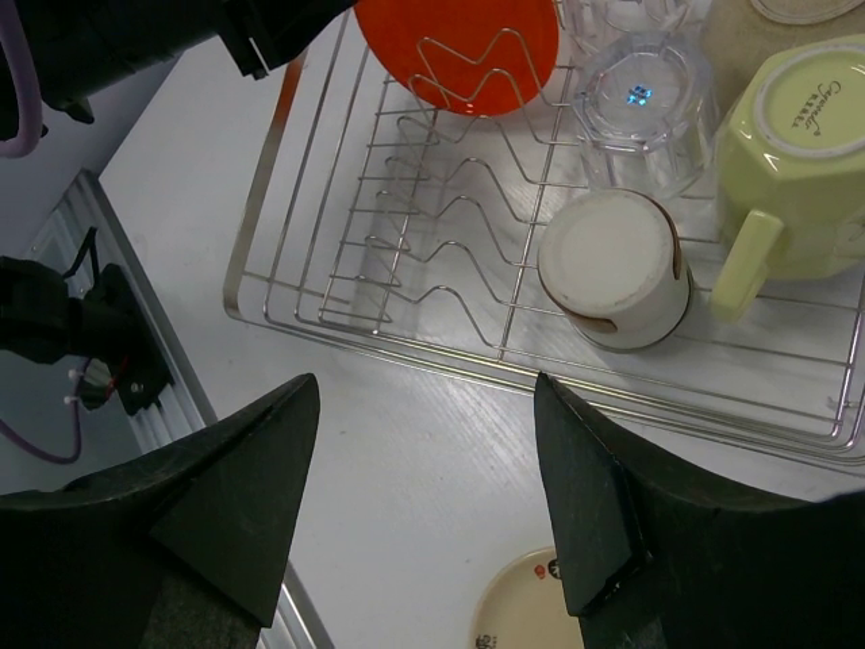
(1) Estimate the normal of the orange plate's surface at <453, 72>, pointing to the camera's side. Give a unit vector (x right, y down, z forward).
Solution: [-0.34, 0.80, -0.49]
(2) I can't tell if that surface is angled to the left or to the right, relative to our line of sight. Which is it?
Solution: Left
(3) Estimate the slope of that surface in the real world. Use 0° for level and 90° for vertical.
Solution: 63°
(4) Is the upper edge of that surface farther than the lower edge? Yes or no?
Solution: No
